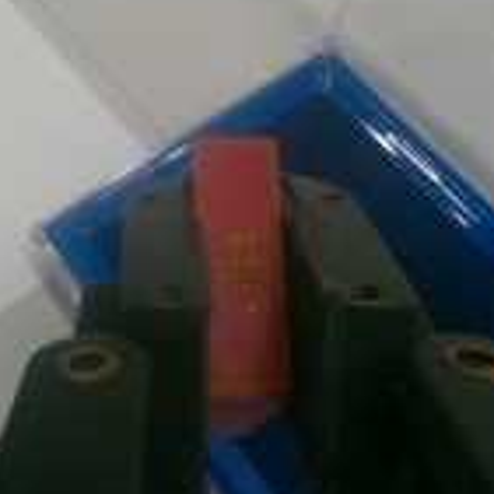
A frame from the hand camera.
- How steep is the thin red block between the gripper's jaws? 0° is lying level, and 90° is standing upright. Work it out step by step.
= Ends: upper (241, 136); lower (254, 432)
Axis, lower to upper (right, down, forward): (-0.04, -0.92, 0.39)
Up: (0.01, -0.41, -0.91)
Result: 1 deg
